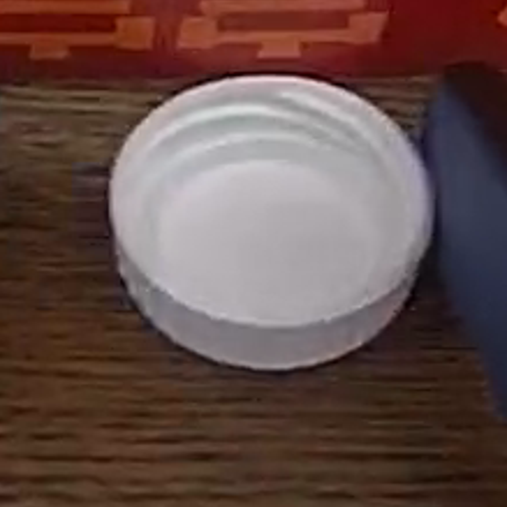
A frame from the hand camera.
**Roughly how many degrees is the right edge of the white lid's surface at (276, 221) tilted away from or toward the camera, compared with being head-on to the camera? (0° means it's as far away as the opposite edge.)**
6 deg away

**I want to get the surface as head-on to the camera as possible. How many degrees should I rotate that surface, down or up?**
Turn it 22 deg down

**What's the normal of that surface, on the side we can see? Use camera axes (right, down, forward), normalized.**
[0.09, -0.35, -0.93]

